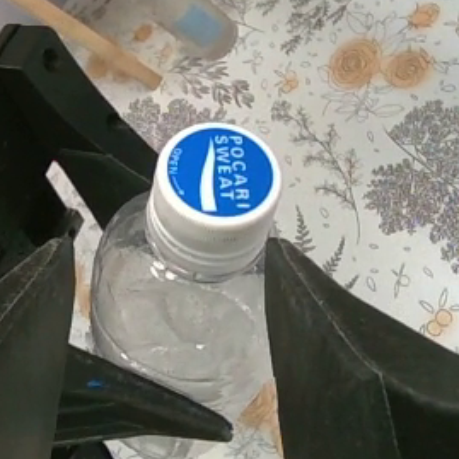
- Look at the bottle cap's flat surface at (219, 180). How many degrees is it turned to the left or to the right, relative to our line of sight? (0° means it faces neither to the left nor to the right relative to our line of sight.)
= 8° right
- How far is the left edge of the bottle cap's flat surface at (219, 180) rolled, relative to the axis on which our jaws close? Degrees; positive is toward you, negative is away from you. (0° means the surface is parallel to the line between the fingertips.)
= 4
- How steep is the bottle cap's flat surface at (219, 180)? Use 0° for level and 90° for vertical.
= 43°
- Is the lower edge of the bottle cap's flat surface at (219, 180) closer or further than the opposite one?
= Closer
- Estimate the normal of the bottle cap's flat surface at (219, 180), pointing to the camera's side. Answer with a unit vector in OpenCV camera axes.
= (0.13, -0.47, -0.87)
